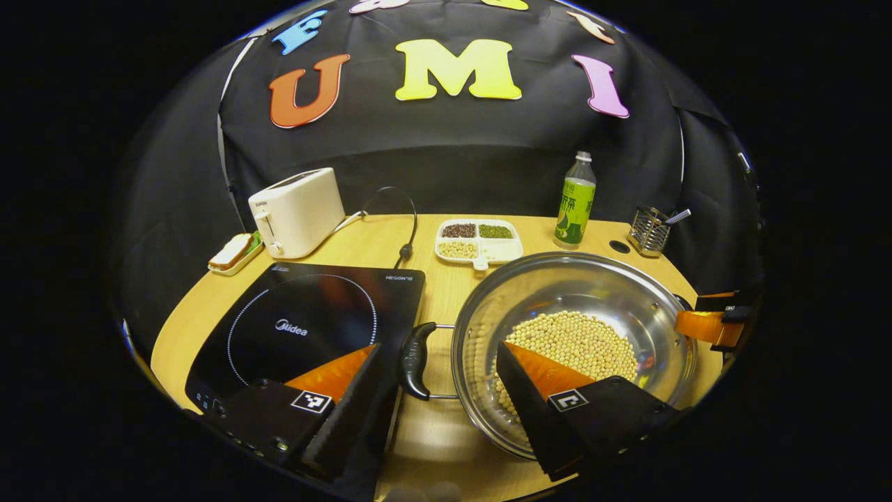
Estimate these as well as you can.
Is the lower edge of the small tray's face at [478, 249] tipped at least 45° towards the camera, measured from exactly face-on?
Yes
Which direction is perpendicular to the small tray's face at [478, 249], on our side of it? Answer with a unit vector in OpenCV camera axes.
(-0.06, -0.82, -0.56)
